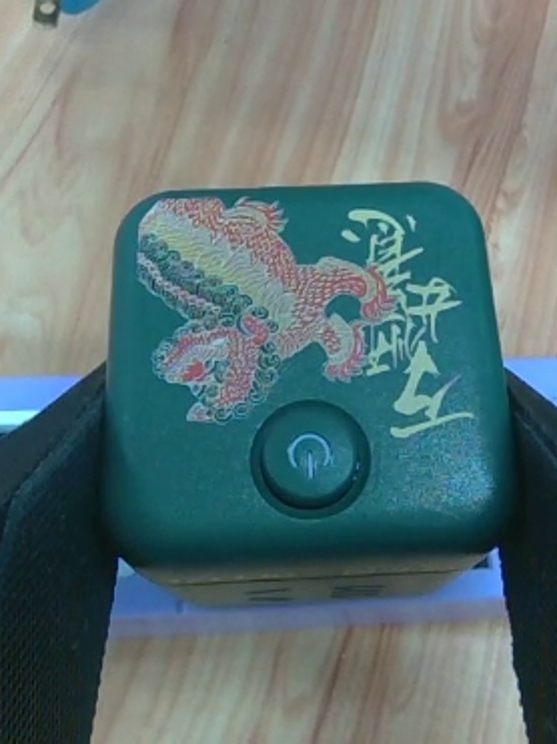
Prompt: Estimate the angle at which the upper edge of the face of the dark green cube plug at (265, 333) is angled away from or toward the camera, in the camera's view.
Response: away from the camera by 21°

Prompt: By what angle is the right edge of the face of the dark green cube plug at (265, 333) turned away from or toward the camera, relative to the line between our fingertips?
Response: away from the camera by 1°

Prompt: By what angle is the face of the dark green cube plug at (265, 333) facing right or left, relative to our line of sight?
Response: left by 2°

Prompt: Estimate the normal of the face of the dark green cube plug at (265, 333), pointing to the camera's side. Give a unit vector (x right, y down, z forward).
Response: (-0.03, -0.32, -0.95)

